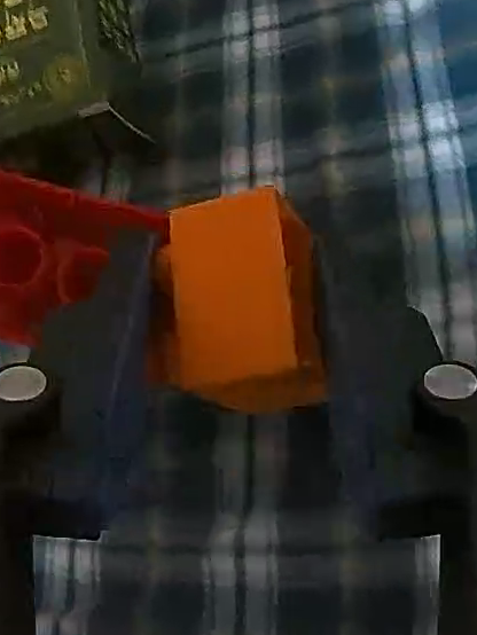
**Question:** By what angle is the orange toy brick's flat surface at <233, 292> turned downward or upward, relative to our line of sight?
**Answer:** 12 degrees up

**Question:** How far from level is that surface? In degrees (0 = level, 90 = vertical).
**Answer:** 5 degrees

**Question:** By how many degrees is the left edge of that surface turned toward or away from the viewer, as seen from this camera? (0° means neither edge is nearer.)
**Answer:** 23 degrees away

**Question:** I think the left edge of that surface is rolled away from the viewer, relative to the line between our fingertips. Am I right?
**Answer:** yes

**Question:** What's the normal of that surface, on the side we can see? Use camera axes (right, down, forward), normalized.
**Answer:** x=-0.38, y=-0.16, z=-0.91

